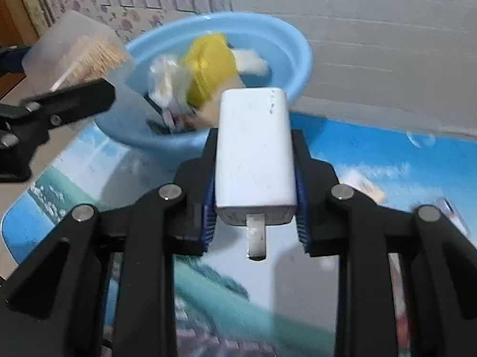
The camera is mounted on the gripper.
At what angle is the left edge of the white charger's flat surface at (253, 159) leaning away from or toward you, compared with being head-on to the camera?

Away by 3°.

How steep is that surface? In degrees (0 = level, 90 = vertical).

12°.

